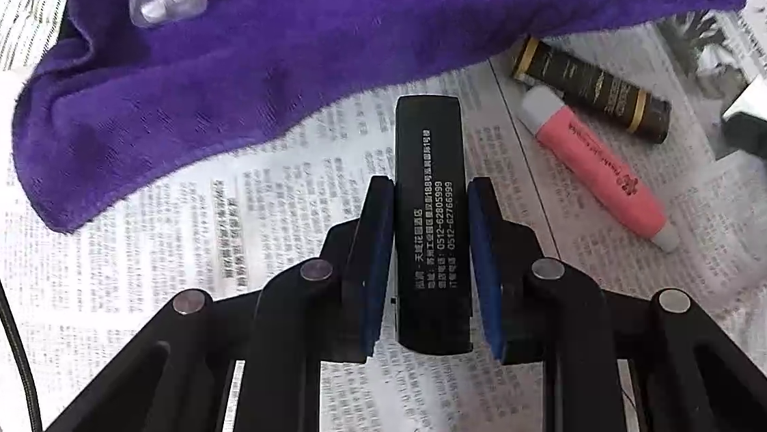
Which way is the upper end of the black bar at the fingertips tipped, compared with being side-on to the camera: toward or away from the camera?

away from the camera

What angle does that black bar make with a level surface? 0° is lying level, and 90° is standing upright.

2 degrees

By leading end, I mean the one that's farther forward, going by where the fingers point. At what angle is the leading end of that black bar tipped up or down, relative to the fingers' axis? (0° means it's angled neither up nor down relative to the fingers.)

46 degrees up

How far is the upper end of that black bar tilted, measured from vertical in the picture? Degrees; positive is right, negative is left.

-3

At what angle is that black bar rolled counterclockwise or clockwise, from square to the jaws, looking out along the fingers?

4 degrees counterclockwise

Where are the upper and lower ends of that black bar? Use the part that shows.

(424,94) and (439,356)

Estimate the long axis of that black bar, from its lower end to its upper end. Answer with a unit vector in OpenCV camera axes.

x=-0.01, y=-0.98, z=0.18

